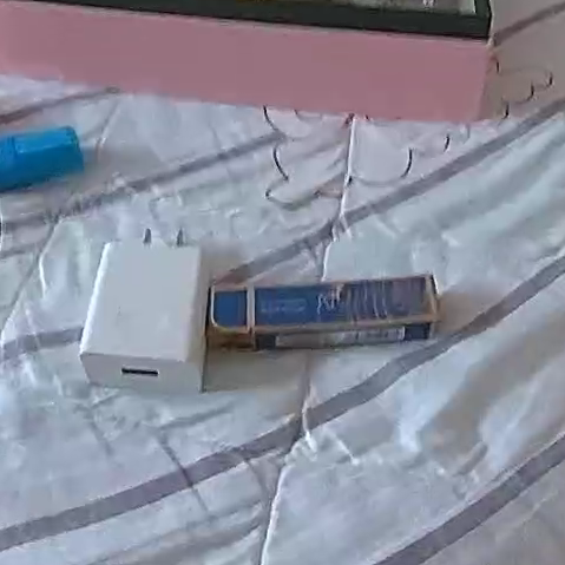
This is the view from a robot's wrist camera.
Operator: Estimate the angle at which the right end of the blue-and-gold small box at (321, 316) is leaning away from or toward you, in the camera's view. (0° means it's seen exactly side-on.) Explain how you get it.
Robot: Ends: right (438, 308); left (204, 318)
Axis, left to right (right, down, forward): (1.00, -0.03, 0.02)
Result: 4 degrees away from me
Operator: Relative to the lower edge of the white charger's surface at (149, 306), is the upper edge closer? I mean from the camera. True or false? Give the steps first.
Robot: Normal (right, down, forward): (-0.01, -0.58, -0.81)
Result: false
